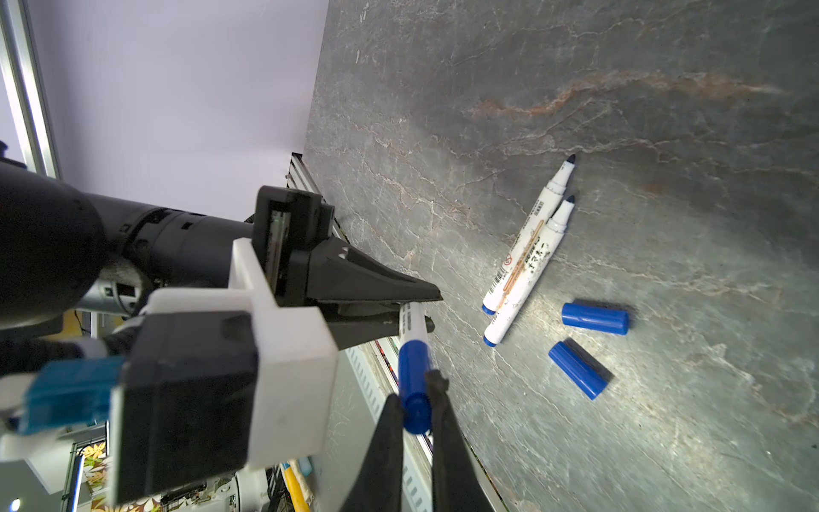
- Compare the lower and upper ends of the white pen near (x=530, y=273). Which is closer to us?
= upper
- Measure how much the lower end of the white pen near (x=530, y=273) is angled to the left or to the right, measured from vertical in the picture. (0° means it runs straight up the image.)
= 29 degrees left
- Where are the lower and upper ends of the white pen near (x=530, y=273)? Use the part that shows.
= (x=488, y=346) and (x=573, y=196)
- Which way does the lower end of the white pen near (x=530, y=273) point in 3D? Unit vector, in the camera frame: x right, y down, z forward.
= [-0.32, 0.84, 0.44]
